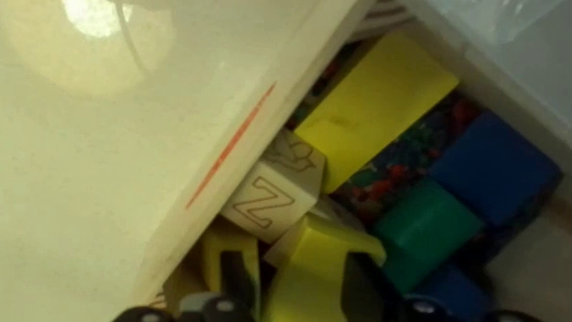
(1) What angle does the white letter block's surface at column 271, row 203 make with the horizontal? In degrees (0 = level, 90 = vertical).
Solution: 10 degrees.
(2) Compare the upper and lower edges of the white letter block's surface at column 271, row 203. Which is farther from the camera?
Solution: Lower.
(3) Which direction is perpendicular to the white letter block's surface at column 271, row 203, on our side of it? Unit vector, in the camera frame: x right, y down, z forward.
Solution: x=0.01, y=0.42, z=-0.91
